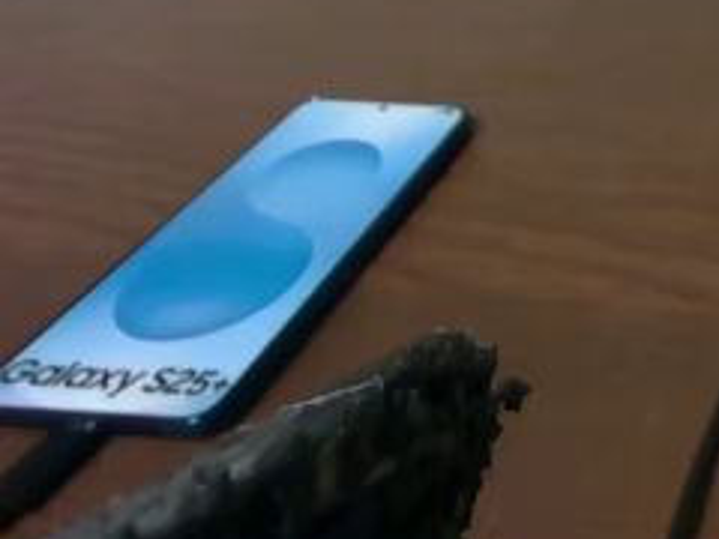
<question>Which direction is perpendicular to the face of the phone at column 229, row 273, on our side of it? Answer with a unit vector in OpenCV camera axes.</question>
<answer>x=-0.31, y=-0.74, z=-0.60</answer>
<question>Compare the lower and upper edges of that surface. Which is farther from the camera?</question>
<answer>The upper edge</answer>
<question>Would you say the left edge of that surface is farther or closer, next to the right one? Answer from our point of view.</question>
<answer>Farther</answer>
